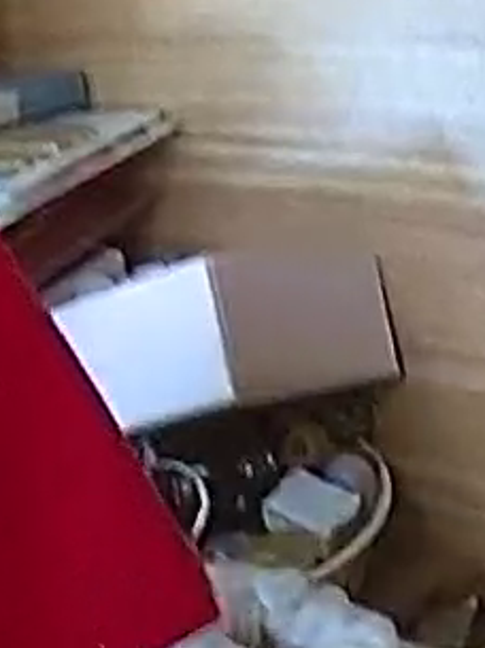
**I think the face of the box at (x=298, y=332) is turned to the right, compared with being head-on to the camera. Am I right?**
Yep.

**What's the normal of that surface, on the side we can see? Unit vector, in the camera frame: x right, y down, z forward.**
[0.78, -0.19, -0.59]

